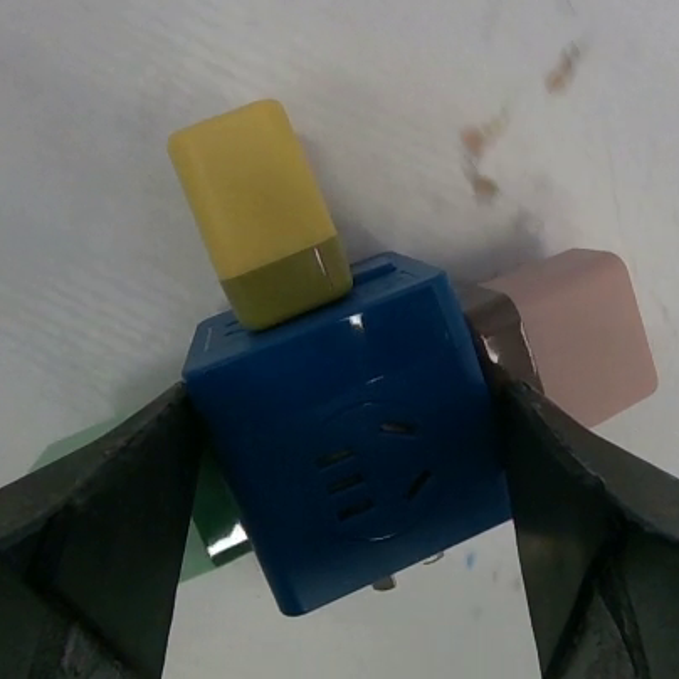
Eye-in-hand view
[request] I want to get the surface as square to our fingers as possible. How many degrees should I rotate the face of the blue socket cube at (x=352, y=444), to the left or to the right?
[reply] turn it 13 degrees to the left
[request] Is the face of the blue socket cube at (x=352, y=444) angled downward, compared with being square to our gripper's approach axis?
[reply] no
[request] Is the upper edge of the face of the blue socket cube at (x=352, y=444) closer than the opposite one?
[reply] yes
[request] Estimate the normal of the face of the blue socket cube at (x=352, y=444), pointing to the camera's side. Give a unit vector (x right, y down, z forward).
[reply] x=0.12, y=0.29, z=-0.95
